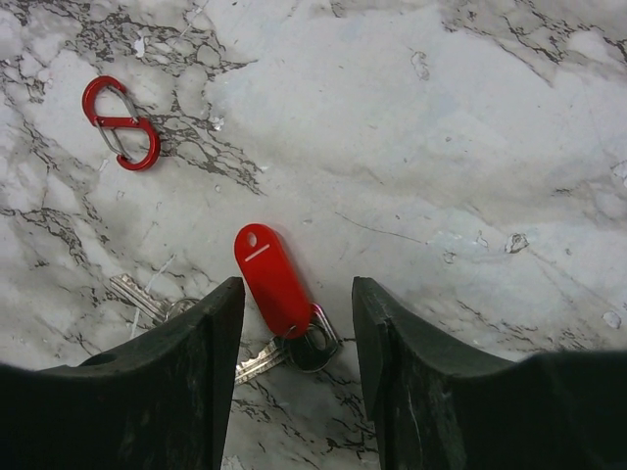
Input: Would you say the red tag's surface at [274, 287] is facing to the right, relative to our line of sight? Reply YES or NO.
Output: NO
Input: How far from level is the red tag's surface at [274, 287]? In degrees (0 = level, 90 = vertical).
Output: 2 degrees.
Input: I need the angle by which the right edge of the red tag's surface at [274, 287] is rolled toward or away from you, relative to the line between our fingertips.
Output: Toward by 12 degrees.
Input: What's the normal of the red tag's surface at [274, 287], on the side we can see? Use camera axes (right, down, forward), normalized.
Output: [-0.19, -0.03, -0.98]
